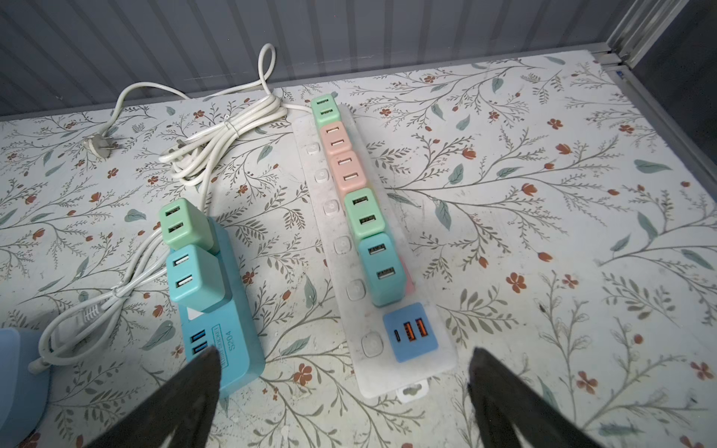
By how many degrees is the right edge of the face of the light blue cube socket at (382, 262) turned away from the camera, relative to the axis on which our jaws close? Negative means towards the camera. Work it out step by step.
Normal (right, down, forward): x=-0.08, y=-0.48, z=-0.87
Line between the fingertips: x=1.00, y=0.00, z=0.06
Result: -8
